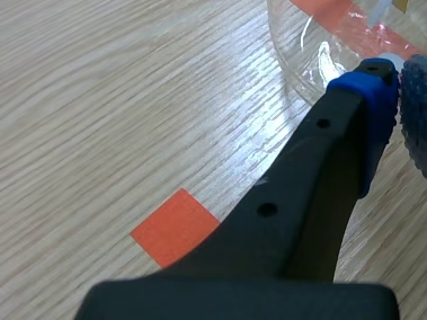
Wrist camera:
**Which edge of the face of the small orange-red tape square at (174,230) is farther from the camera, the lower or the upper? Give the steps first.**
Normal (right, down, forward): [-0.24, -0.42, -0.88]
Result: upper

